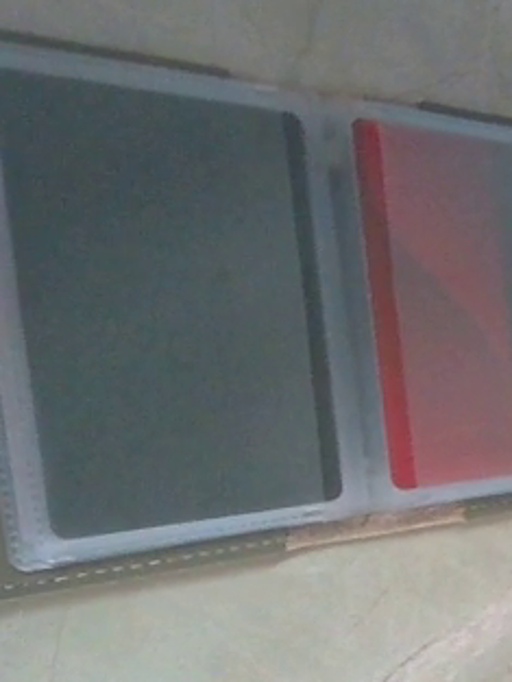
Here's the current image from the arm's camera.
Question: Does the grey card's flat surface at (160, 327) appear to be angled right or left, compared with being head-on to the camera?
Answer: right

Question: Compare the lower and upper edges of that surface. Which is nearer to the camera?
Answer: lower

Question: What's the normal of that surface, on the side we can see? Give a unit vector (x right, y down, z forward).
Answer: [0.23, -0.14, -0.96]

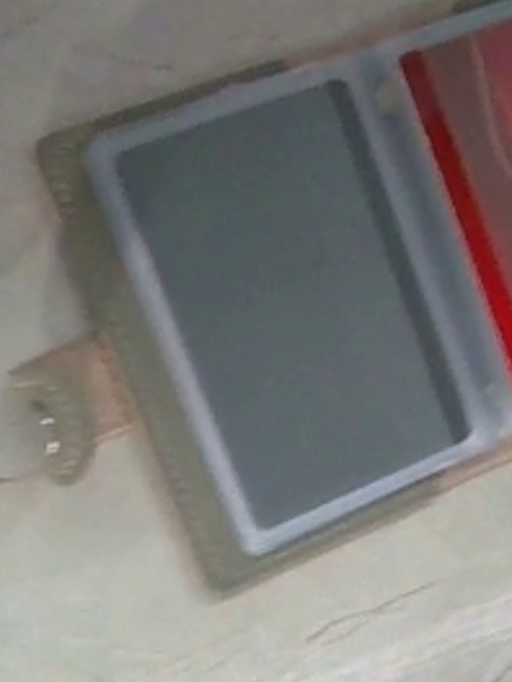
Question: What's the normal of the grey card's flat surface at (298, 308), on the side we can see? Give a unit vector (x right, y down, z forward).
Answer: [0.18, 0.03, -0.98]

